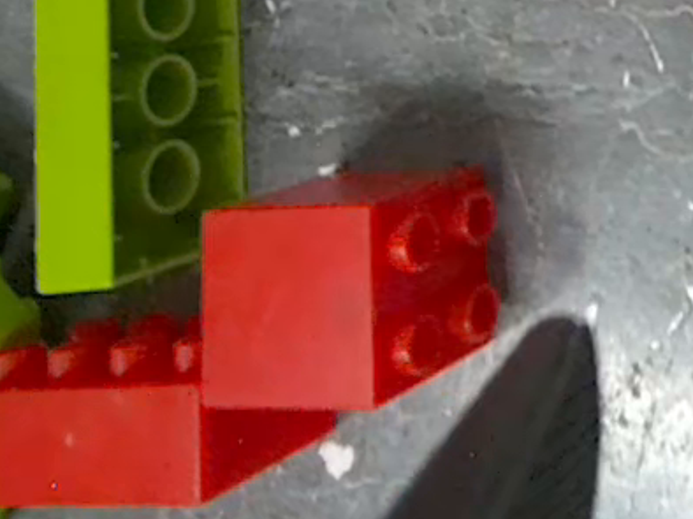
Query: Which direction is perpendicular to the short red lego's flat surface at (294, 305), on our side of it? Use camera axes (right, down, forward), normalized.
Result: x=-0.67, y=0.19, z=-0.71
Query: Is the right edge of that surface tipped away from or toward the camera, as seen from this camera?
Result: toward the camera
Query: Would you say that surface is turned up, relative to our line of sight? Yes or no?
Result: no
